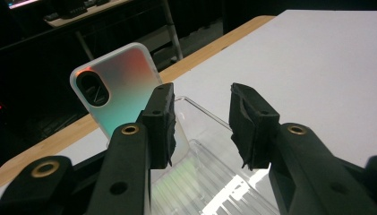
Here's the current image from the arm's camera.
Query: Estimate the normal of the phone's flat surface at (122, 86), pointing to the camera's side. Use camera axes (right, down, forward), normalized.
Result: (0.56, 0.27, -0.79)
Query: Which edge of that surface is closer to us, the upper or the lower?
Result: The upper edge.
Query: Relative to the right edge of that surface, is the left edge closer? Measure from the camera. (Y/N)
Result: Y
